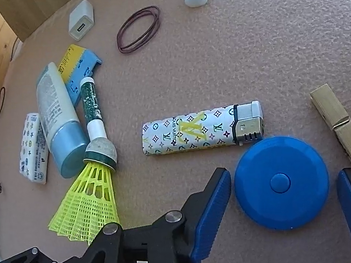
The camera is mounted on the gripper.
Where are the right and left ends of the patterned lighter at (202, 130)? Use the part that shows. (263, 119) and (141, 142)
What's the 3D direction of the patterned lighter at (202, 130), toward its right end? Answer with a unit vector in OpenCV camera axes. (0.86, -0.17, -0.48)
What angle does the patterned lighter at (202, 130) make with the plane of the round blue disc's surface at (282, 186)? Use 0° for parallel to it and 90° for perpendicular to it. 0 deg
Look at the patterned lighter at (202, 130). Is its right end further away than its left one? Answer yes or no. no
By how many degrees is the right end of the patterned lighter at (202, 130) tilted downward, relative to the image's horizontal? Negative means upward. -11
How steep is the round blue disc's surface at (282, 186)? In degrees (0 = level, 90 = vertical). 4 deg
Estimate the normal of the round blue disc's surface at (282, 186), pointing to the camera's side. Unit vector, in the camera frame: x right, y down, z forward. (-0.51, -0.17, -0.85)
